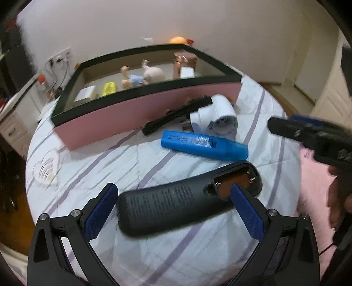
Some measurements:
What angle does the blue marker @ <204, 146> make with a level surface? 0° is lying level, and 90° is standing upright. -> 3 degrees
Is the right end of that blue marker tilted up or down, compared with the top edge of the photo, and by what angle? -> down by 11 degrees
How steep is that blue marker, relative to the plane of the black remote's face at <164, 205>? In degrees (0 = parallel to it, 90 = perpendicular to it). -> 2 degrees
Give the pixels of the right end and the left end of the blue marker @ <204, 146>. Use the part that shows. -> <248, 155> and <160, 138>
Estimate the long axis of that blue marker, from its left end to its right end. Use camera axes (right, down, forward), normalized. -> [0.97, 0.18, -0.17]
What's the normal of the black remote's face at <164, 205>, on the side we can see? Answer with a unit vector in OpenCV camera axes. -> [0.00, -0.60, -0.80]
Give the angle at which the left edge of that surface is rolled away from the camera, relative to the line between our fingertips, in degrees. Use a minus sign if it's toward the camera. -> 2
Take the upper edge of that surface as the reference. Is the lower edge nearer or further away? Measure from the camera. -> nearer
